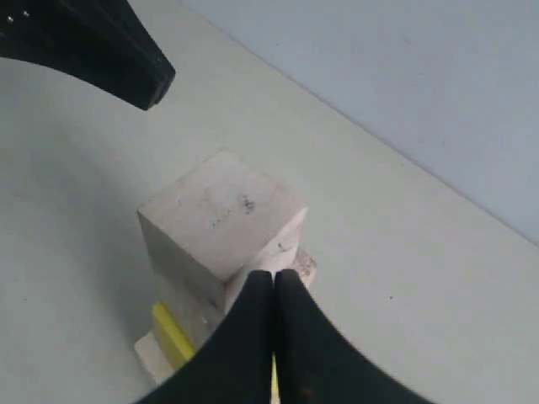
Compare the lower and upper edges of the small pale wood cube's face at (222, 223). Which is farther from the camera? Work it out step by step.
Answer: Normal (right, down, forward): [0.05, -0.61, -0.79]
Result: the upper edge
